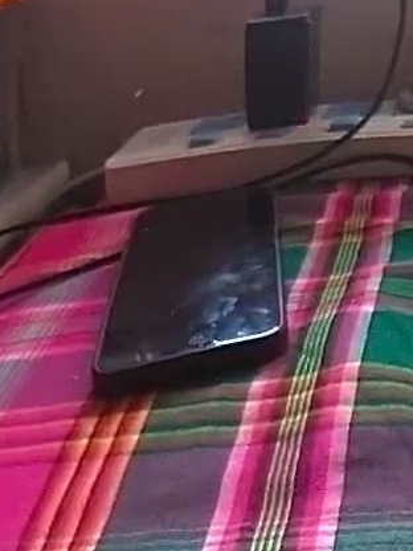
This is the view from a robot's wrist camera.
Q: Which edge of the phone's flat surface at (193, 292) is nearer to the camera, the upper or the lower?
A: the lower edge
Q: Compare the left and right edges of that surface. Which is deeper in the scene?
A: the left edge
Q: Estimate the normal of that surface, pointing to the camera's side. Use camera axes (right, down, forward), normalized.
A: (-0.17, -0.89, -0.42)
